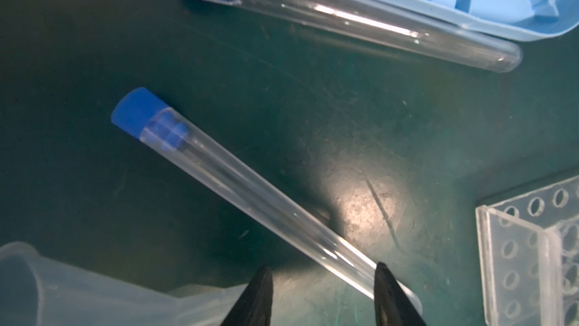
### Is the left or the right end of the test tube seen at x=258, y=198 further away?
The right end

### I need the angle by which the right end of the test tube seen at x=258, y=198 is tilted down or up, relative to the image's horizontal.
36° down

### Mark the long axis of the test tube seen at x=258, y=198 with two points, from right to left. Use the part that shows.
x=378, y=286 and x=120, y=100

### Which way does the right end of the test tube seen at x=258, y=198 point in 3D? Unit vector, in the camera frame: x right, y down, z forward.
(0.78, 0.59, 0.20)

